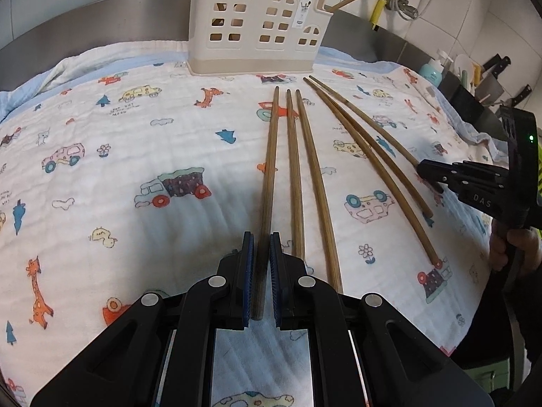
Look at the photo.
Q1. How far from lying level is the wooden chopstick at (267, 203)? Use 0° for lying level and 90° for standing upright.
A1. 1°

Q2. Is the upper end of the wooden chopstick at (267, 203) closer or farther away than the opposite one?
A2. farther away

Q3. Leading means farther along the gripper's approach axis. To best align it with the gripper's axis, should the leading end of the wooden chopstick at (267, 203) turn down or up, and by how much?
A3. turn it down by 38°

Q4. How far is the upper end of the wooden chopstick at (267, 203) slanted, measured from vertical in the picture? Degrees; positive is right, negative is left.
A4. 5

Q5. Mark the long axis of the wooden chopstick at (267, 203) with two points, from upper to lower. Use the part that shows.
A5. (276, 86) and (256, 320)

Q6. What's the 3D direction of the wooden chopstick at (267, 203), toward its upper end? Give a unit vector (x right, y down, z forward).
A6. (0.06, -0.85, 0.53)

